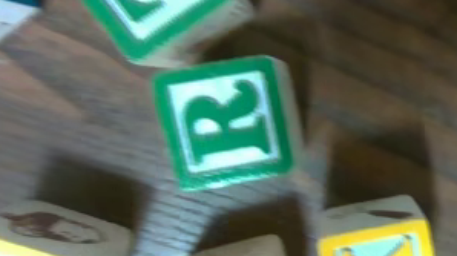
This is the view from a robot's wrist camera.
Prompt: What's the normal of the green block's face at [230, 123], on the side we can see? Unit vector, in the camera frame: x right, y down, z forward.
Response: [-0.20, 0.08, -0.98]

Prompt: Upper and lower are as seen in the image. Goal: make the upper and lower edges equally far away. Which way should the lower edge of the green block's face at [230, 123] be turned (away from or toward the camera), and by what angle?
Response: turn it 4° toward the camera

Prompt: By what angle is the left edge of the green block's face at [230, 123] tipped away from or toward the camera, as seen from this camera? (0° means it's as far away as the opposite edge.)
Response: 12° away from the camera

